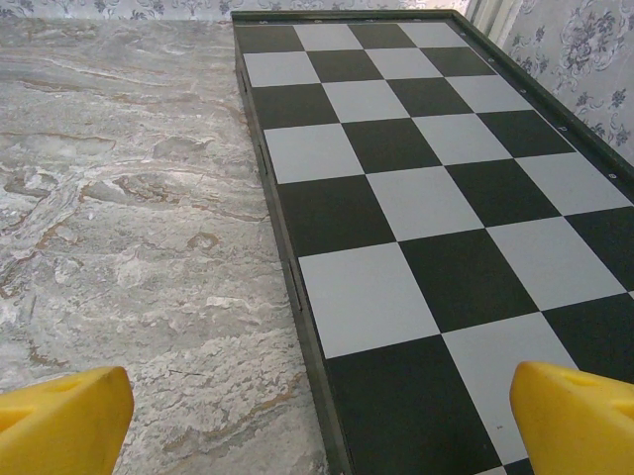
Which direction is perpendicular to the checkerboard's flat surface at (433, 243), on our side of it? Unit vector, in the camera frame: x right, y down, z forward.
x=0.08, y=-0.63, z=-0.77

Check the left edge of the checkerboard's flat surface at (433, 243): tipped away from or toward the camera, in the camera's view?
Toward

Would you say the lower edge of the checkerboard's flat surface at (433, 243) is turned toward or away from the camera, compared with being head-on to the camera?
Toward

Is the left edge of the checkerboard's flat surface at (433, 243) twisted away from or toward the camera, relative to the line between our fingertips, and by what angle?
6° toward

